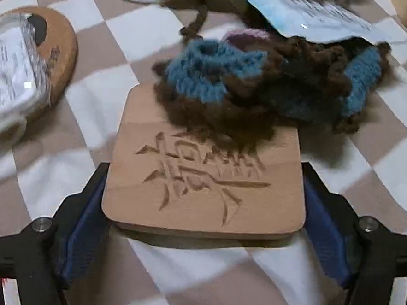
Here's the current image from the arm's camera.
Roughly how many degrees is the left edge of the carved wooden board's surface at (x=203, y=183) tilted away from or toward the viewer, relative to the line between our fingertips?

1° toward the viewer.

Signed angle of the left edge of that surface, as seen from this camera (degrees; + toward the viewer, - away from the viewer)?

2

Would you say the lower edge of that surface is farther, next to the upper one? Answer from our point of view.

No.

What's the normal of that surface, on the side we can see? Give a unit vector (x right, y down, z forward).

x=0.03, y=-0.40, z=-0.91

